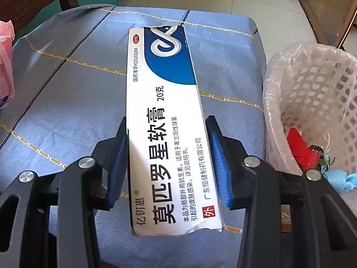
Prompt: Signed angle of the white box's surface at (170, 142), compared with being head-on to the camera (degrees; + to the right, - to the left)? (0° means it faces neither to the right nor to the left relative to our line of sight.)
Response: -2

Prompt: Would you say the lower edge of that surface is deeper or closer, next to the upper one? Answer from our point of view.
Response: closer

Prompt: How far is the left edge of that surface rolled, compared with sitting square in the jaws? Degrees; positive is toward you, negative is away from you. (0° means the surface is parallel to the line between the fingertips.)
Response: -3

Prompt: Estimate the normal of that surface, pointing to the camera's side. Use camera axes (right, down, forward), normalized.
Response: (-0.01, -0.39, -0.92)

